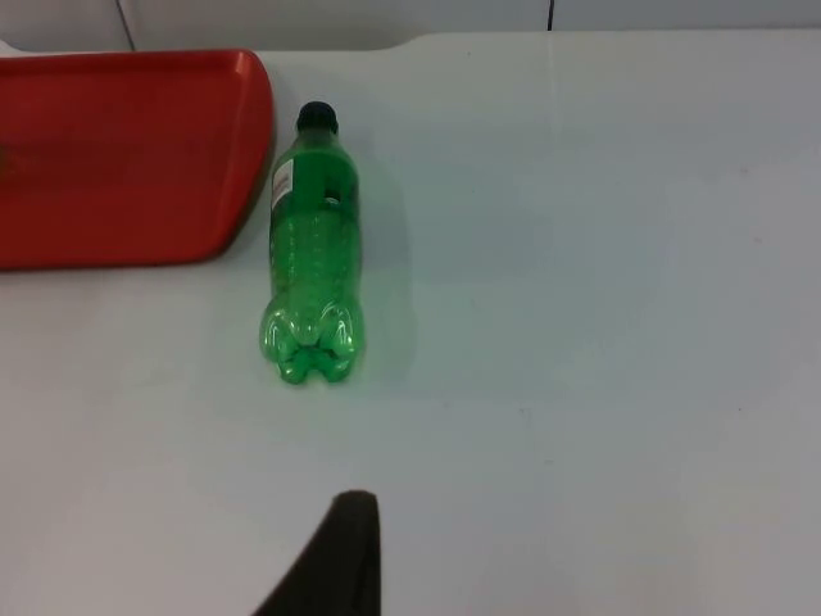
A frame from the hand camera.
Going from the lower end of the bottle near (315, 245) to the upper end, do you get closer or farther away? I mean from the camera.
farther away
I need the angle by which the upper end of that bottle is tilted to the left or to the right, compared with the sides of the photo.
to the right by 2 degrees
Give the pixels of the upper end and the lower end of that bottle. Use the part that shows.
(318, 101) and (311, 383)
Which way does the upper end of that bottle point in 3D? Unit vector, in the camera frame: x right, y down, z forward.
[-0.04, -0.83, 0.56]
